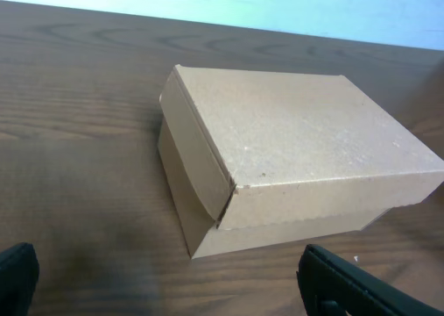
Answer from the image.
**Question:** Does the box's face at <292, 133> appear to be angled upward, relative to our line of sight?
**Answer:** yes

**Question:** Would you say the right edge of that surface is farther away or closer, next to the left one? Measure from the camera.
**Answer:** farther away

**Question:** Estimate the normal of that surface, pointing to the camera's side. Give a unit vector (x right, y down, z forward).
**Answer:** (0.32, -0.68, -0.66)

